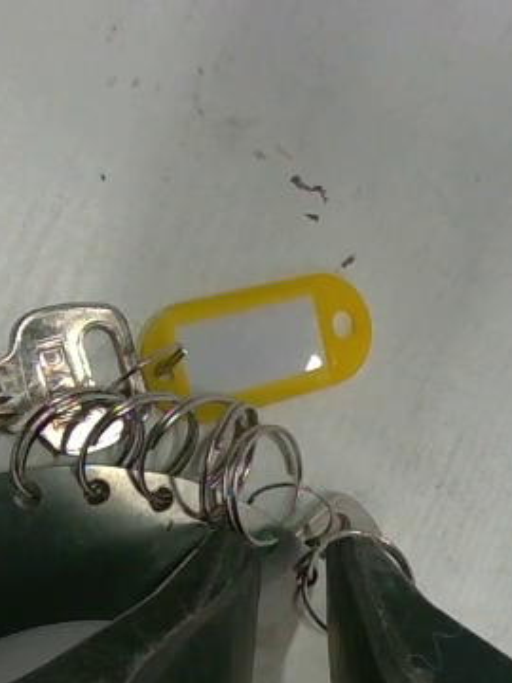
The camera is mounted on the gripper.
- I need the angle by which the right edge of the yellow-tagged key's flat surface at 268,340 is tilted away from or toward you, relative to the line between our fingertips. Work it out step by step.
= Normal (right, down, forward): (0.44, -0.04, -0.90)
Line between the fingertips: (1.00, 0.00, -0.05)
Result: away by 29 degrees
